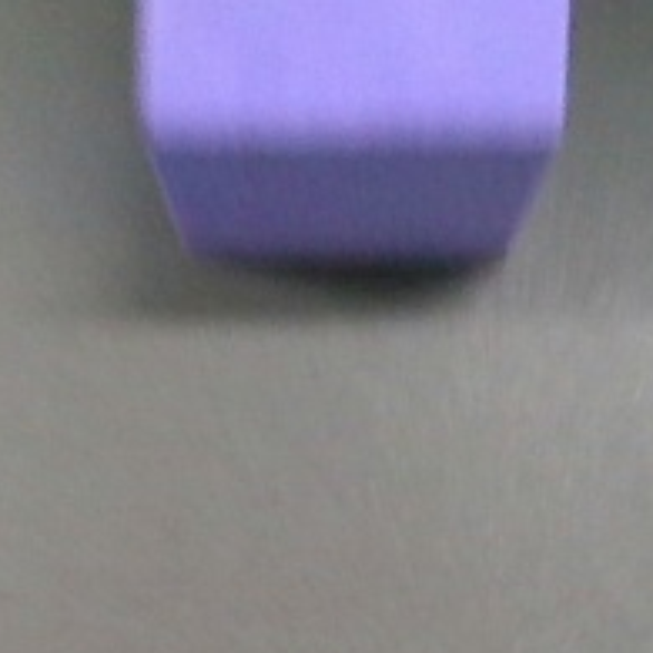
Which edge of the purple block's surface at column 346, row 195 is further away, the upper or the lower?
the lower edge
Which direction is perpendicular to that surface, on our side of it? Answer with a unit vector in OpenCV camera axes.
x=-0.01, y=0.94, z=-0.35
